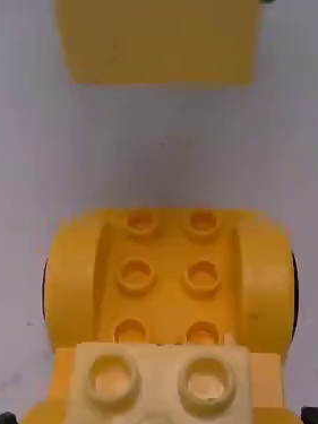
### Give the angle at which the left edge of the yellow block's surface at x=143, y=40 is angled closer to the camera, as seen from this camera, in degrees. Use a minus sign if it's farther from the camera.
-4

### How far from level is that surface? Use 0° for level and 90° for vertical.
83 degrees

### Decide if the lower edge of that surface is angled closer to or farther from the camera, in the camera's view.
farther from the camera

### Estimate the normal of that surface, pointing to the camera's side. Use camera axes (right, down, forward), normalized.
[-0.03, 0.68, -0.73]

